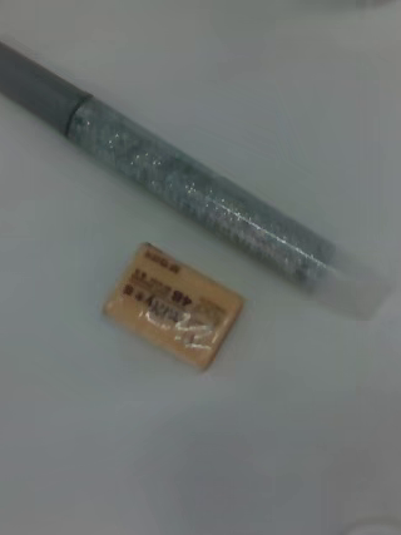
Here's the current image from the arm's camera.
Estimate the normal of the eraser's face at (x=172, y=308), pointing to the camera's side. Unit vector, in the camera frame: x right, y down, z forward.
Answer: x=-0.03, y=-0.23, z=-0.97
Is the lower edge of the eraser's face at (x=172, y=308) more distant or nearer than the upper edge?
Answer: Nearer
